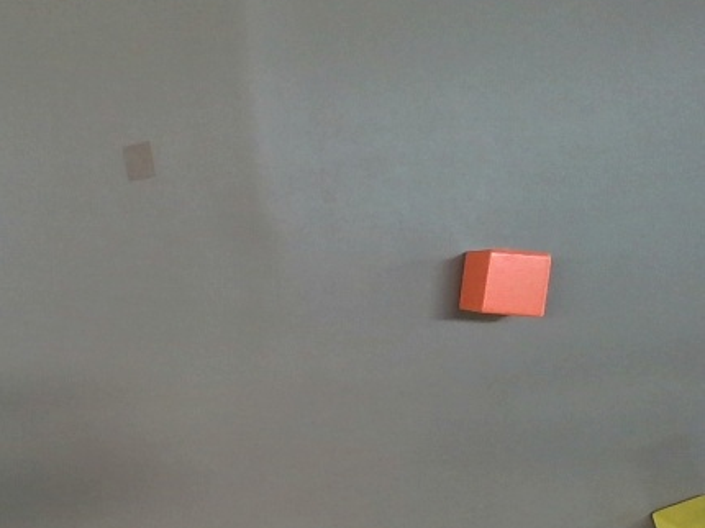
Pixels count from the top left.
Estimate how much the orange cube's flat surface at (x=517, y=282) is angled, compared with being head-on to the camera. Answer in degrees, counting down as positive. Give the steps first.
Normal (right, down, forward): (0.19, -0.06, -0.98)
Result: -1
